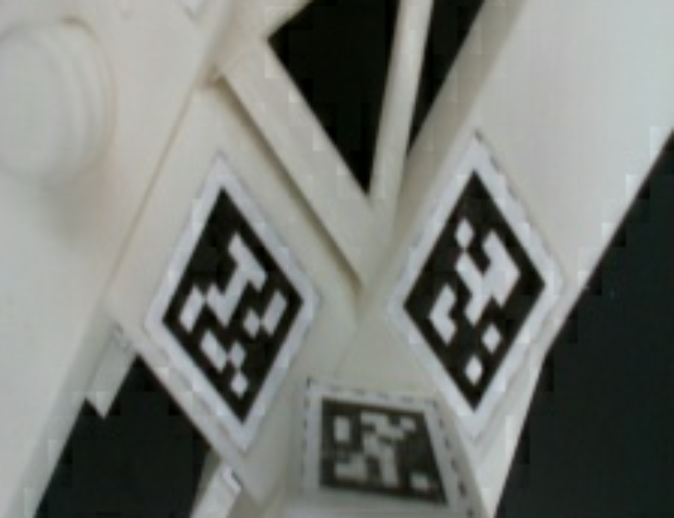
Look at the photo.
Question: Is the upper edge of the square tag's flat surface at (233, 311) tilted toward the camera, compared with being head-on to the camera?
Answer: Yes

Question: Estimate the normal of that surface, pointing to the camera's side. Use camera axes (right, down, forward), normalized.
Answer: x=0.02, y=0.23, z=-0.97

